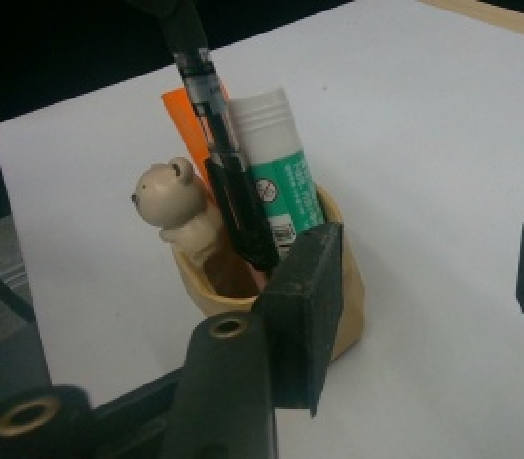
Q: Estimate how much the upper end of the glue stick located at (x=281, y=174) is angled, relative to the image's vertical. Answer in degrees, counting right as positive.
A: -18
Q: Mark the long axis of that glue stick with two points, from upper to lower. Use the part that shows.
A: (x=255, y=93) and (x=305, y=249)
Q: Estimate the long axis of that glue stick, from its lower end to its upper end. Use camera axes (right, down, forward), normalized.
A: [-0.31, -0.93, -0.21]
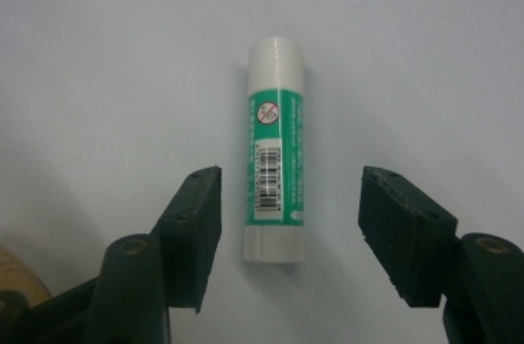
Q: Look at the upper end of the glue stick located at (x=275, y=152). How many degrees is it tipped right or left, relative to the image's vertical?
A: 0 degrees
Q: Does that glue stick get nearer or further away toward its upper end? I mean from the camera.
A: further away
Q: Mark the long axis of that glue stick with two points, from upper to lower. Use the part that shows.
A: (x=274, y=37) and (x=276, y=261)
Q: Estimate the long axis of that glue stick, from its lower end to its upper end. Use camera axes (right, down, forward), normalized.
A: [0.00, -0.98, 0.18]
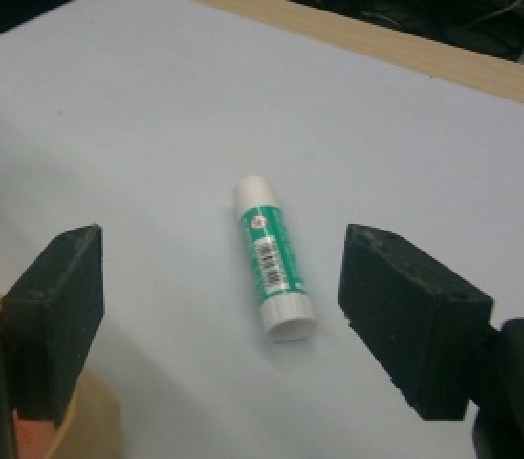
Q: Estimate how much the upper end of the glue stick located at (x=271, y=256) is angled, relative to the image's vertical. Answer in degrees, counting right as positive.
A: -15
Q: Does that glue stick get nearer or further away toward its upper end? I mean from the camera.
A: further away
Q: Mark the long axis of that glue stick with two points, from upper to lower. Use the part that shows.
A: (x=249, y=176) and (x=294, y=340)
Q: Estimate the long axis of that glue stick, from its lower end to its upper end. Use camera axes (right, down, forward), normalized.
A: [-0.21, -0.77, 0.60]
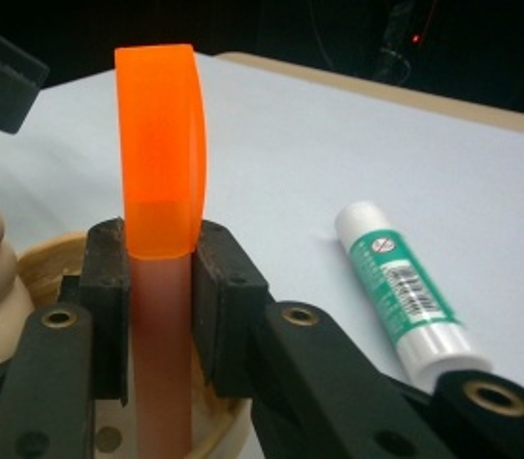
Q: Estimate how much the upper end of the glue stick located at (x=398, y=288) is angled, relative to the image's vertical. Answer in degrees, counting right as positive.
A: -30
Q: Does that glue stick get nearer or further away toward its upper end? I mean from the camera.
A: further away
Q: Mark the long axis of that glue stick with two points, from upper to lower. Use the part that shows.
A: (x=351, y=204) and (x=454, y=385)
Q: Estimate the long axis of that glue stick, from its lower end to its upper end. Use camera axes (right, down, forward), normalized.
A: [-0.14, -0.61, 0.78]
